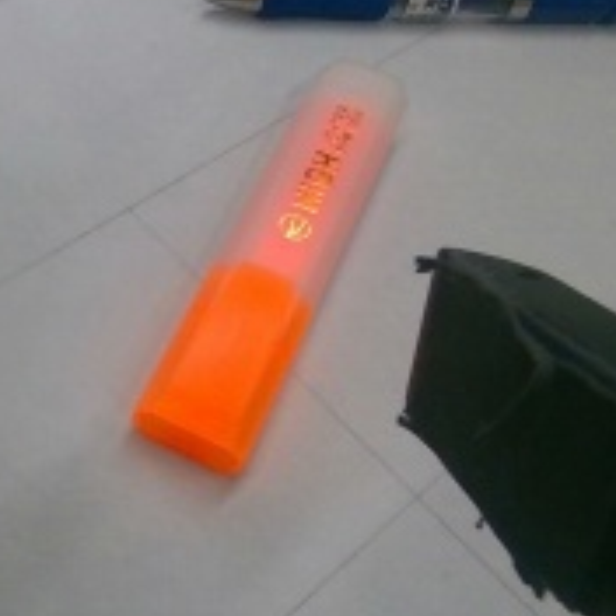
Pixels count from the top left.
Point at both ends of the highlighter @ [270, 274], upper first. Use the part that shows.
[375, 72] and [174, 454]
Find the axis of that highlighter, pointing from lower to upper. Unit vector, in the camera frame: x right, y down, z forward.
(0.33, -0.72, 0.60)
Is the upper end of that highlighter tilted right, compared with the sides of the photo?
yes
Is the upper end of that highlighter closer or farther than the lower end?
farther
